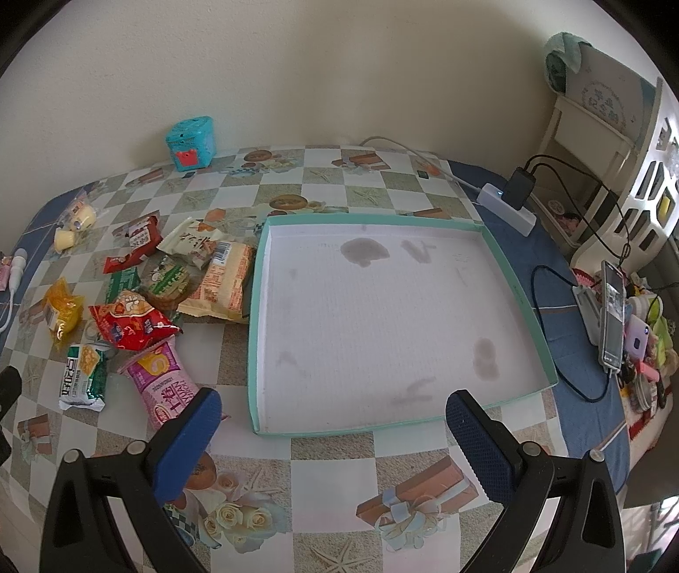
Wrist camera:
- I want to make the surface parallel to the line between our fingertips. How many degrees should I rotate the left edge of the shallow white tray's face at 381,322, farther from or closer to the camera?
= turn it farther from the camera by 3 degrees
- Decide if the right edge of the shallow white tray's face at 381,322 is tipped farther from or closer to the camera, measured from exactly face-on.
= farther
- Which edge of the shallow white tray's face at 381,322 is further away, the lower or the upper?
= upper
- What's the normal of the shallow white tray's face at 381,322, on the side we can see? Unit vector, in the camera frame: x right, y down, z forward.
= [0.08, -0.61, -0.79]
